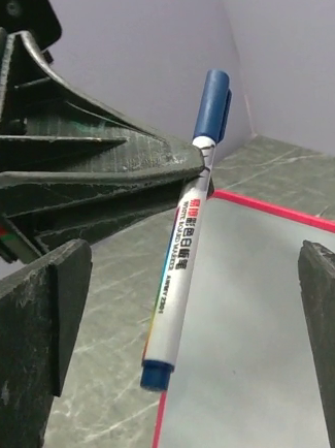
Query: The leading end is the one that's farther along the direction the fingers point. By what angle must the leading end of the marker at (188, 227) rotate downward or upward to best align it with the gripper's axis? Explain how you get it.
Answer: Ends: upper (223, 71); lower (151, 390)
Axis, lower to upper (right, down, forward): (0.21, -0.85, 0.47)
Fingers: (0.06, -0.80, 0.60)
Result: Turn it 7 degrees down
